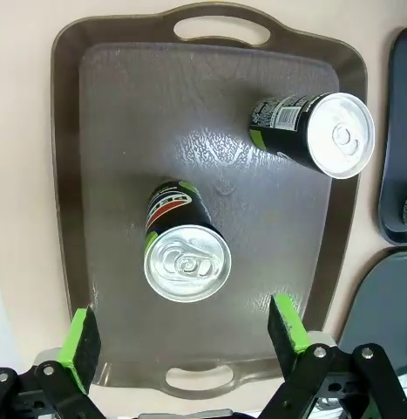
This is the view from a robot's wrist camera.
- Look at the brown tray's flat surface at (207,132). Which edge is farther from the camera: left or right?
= right
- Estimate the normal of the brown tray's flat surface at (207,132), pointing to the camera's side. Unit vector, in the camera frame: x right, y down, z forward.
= [0.16, 0.31, -0.94]
